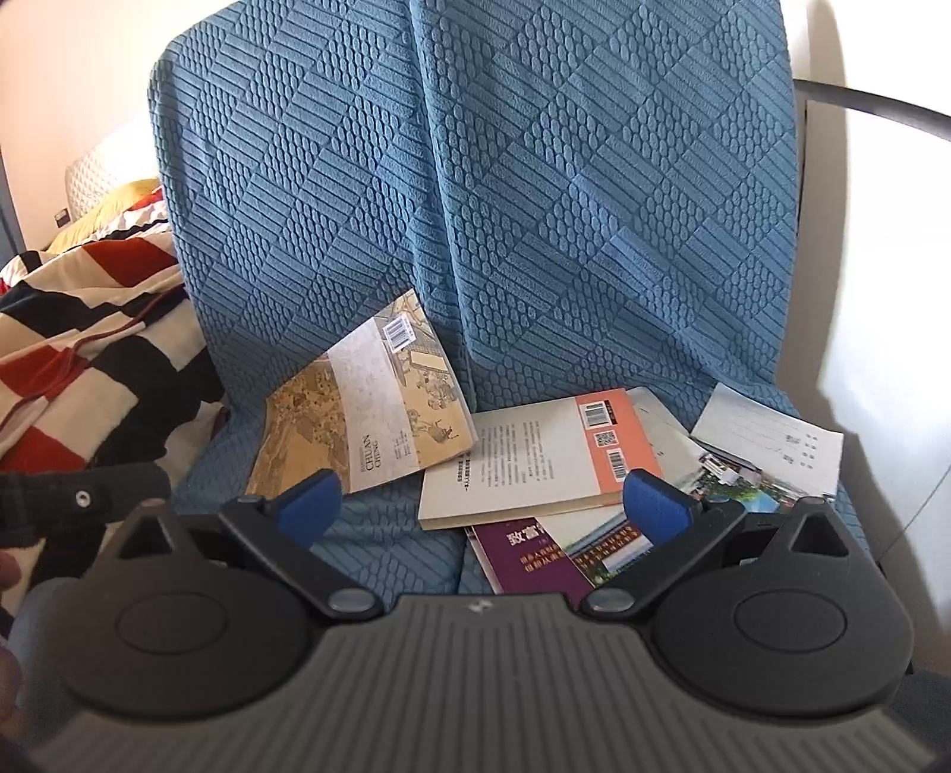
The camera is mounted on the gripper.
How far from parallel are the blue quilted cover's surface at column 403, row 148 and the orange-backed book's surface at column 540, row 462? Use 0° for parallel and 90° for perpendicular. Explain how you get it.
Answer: Normal (right, down, forward): x=-0.19, y=0.52, z=-0.83
Other normal: x=-0.20, y=-0.82, z=-0.54
Result: 87 deg
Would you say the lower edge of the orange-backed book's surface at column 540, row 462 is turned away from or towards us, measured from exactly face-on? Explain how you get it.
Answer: Normal (right, down, forward): x=-0.20, y=-0.82, z=-0.54
Result: Towards
